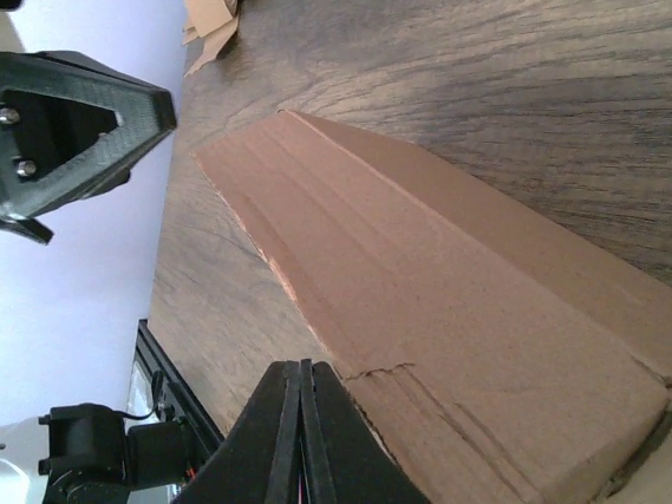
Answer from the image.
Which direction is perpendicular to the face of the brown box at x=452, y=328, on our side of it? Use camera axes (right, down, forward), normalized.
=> x=-0.13, y=-0.74, z=-0.66
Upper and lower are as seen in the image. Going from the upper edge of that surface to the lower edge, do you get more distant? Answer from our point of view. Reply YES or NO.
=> NO
